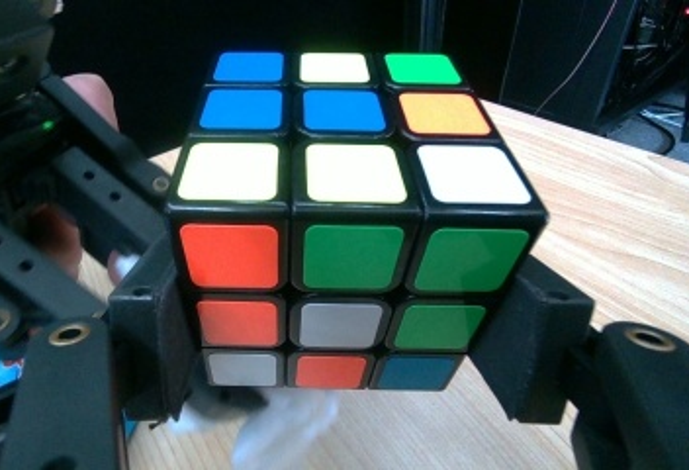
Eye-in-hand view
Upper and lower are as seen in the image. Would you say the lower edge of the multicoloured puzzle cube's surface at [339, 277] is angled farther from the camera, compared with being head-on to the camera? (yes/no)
yes
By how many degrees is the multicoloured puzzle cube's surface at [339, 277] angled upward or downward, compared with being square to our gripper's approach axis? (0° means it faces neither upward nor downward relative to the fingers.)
down by 26 degrees
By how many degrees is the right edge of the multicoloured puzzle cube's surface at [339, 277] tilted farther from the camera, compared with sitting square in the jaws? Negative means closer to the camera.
-1
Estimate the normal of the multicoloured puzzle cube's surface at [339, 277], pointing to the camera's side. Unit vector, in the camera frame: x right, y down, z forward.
x=0.09, y=0.69, z=-0.72
